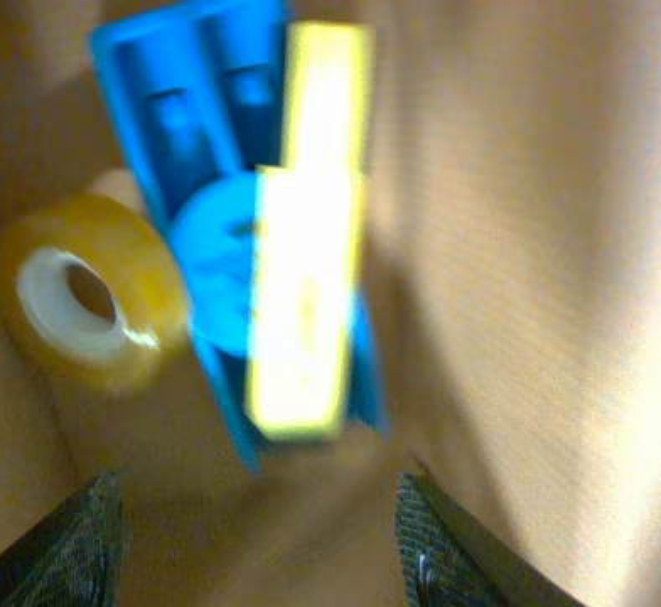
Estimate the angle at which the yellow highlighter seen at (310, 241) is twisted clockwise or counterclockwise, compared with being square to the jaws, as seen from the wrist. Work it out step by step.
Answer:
Ends: upper (335, 23); lower (287, 441)
Axis, lower to upper (right, down, forward): x=0.12, y=-0.95, z=-0.30
Fingers: x=-0.10, y=-0.42, z=0.90
Result: 5 degrees CW.
